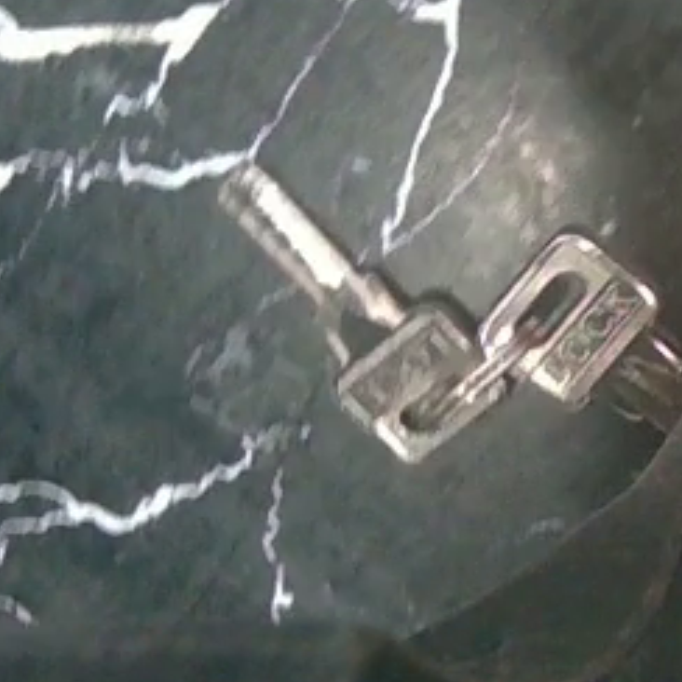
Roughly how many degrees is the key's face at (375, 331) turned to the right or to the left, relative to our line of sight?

left by 17°

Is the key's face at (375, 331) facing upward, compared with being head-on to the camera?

no

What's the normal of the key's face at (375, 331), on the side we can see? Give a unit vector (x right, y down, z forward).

(-0.30, 0.32, -0.90)

